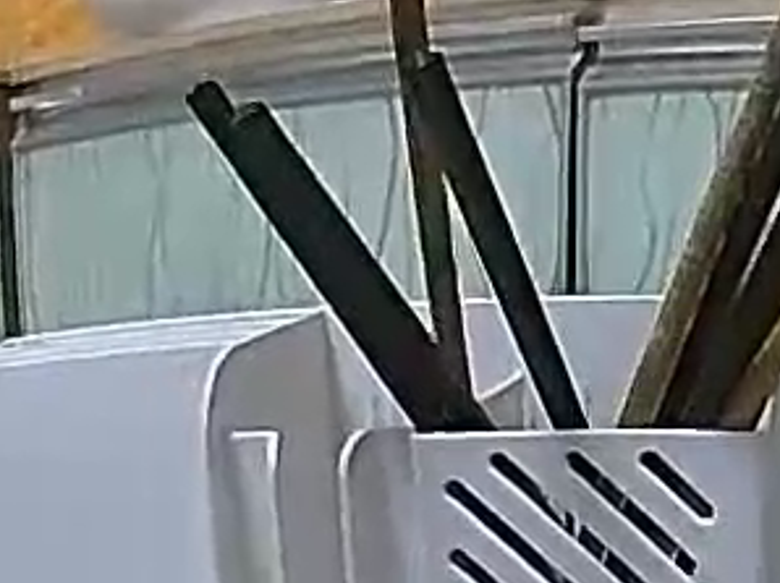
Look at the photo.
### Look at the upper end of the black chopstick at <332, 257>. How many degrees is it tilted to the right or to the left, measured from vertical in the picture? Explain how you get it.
Ends: upper <206, 76>; lower <460, 440>
Result: 35° left

